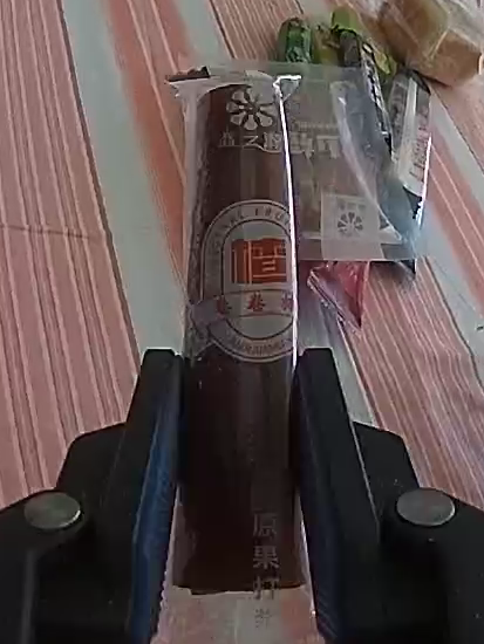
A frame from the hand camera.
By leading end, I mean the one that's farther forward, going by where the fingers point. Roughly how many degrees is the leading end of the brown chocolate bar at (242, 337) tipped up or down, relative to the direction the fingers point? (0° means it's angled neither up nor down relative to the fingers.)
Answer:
42 degrees up.
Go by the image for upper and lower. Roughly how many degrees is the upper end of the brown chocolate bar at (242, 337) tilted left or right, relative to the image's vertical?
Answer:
2 degrees right.
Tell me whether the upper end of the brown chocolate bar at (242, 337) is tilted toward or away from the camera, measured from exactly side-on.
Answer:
Away.
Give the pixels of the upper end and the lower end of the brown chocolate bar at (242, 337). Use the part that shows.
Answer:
(250, 79) and (233, 593)
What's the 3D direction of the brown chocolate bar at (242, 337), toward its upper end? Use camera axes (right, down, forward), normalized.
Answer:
[0.03, -0.93, 0.37]
